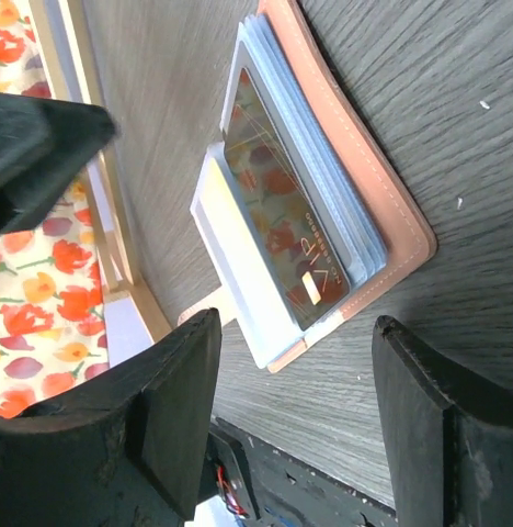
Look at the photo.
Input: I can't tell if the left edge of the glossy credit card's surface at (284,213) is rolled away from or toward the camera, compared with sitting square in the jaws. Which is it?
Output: Away from the camera.
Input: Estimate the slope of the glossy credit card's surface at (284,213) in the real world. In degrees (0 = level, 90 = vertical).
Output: 1 degree.
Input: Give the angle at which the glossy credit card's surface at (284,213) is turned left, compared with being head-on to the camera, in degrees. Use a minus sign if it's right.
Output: 64
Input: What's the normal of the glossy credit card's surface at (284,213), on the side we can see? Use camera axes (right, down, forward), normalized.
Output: (-0.89, 0.28, -0.35)
